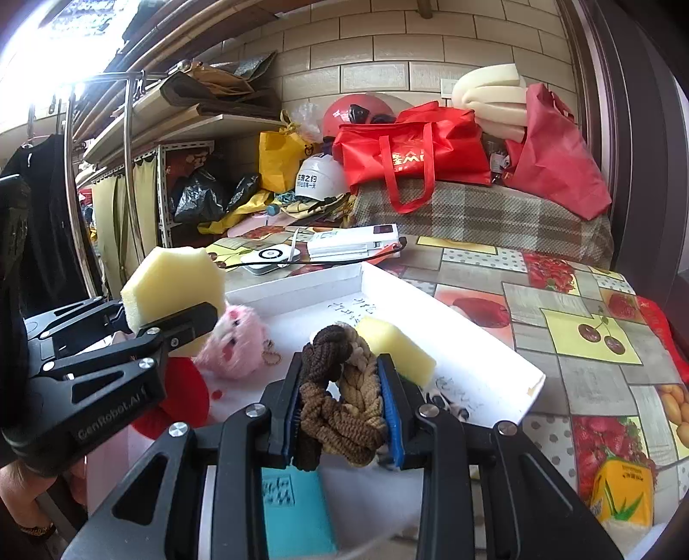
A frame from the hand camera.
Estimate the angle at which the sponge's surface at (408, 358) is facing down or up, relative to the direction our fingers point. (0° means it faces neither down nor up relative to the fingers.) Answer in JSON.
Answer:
{"direction": "up", "degrees": 23}
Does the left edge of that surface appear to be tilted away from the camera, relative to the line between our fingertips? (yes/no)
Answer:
No.
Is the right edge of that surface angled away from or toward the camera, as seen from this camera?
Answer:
Away.
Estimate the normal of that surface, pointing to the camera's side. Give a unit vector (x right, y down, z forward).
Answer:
[0.49, -0.16, -0.86]
